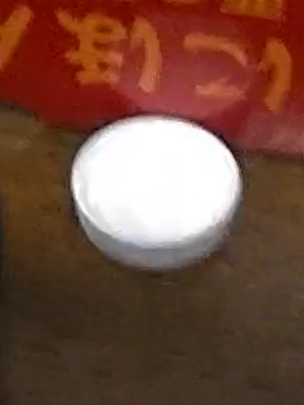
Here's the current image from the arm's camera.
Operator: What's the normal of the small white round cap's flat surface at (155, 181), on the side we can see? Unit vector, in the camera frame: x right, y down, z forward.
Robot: [-0.02, -0.50, -0.86]
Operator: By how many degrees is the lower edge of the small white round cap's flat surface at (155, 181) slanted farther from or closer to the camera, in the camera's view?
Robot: 32° closer
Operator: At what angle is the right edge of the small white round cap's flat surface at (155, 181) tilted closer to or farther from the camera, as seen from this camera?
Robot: 1° closer
